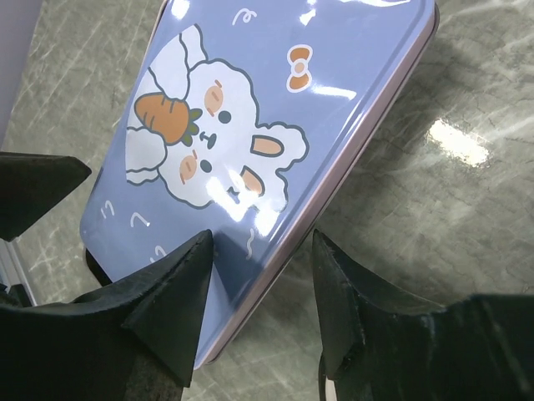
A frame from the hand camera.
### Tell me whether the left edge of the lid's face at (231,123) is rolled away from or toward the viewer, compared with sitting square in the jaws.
away

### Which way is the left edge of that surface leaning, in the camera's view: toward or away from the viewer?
away

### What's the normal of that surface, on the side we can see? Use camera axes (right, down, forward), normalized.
x=-0.50, y=0.01, z=-0.87

